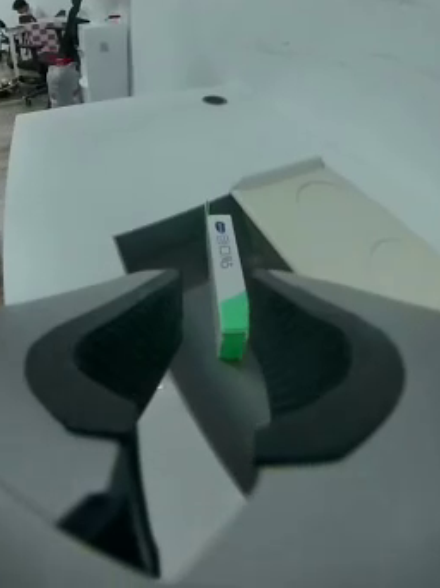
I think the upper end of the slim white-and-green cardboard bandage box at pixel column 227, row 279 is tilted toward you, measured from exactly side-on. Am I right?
no
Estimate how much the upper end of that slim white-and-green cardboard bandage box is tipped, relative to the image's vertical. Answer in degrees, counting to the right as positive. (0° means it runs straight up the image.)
-8
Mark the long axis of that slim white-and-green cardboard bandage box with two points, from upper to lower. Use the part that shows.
column 217, row 204 and column 239, row 361
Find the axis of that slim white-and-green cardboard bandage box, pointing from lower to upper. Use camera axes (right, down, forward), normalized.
(-0.10, -0.91, 0.40)
